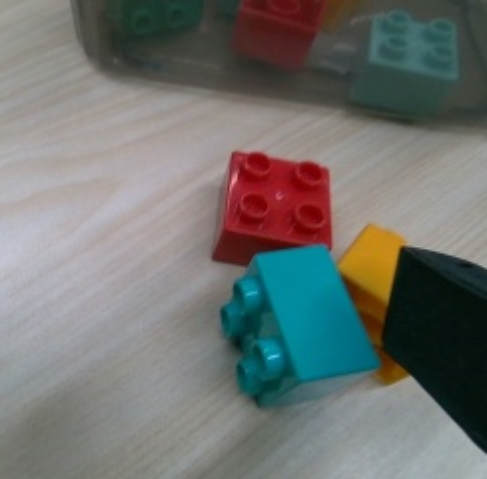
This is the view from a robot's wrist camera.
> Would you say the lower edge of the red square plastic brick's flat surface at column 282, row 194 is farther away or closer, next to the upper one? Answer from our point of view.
closer
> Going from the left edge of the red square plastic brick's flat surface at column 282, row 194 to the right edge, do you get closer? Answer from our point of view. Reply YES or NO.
NO
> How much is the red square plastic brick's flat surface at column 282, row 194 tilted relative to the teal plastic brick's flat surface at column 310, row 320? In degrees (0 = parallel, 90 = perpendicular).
3 degrees
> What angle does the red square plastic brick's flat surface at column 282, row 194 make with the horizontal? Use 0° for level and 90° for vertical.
2 degrees
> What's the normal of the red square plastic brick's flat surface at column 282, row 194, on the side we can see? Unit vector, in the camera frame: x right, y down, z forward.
[0.21, -0.50, -0.84]
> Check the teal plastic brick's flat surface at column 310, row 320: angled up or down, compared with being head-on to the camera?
up
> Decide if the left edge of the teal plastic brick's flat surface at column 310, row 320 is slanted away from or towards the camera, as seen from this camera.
towards
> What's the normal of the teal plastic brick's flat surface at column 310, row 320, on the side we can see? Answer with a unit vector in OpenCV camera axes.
[0.17, -0.53, -0.83]
